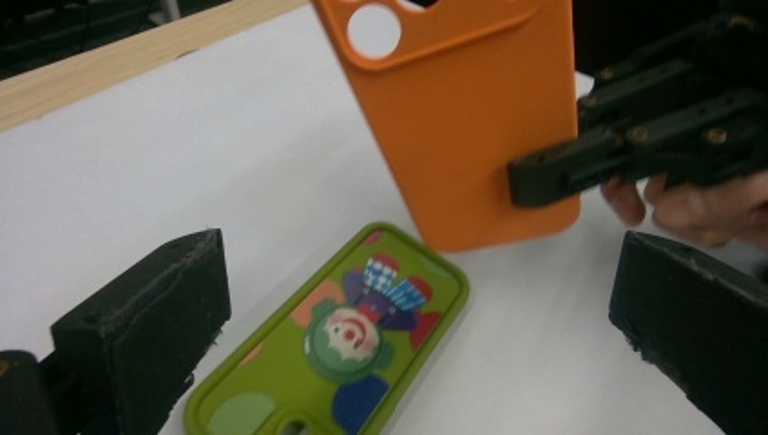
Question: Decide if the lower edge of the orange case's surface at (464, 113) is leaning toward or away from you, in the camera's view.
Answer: Away from me.

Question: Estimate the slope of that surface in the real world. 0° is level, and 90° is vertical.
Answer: 84 degrees.

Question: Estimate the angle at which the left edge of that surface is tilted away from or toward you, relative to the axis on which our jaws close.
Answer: Away from me by 2 degrees.

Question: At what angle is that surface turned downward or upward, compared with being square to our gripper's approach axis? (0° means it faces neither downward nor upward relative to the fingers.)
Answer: Downward by 27 degrees.

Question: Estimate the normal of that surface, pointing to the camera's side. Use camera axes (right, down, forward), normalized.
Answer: x=-0.04, y=0.70, z=-0.71

